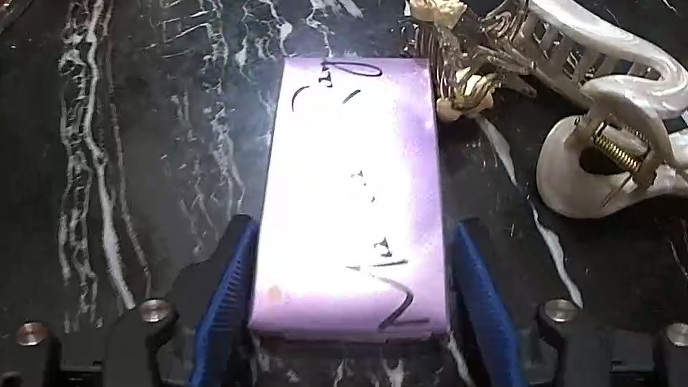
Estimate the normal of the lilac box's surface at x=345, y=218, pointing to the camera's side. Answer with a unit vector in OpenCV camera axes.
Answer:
x=0.02, y=-0.41, z=-0.91
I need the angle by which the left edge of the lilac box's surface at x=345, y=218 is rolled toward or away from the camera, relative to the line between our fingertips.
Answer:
Toward the camera by 1°
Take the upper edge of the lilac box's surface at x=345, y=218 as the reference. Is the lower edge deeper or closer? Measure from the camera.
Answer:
Closer
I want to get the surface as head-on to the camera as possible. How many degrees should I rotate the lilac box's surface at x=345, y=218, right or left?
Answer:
Turn it left by 1°
